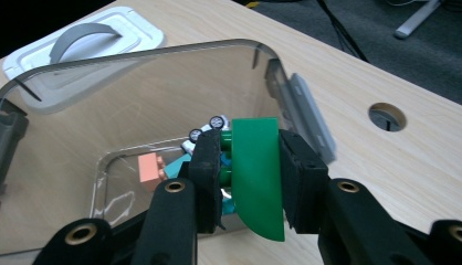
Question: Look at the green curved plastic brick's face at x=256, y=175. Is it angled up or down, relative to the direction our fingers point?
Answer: up

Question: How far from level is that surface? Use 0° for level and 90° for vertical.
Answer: 17°

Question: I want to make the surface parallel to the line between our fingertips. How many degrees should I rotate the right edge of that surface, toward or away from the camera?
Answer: turn it away from the camera by 7°

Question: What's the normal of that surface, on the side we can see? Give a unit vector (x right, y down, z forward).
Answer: x=-0.09, y=-0.28, z=-0.96

